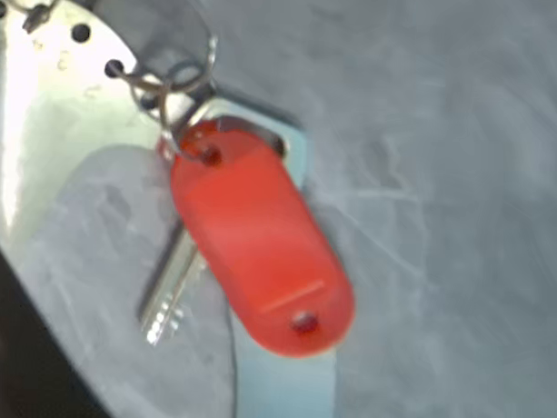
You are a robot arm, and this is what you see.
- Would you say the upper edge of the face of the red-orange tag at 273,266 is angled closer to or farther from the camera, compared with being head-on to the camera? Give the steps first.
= Normal (right, down, forward): x=0.40, y=0.52, z=-0.75
Result: Closer.
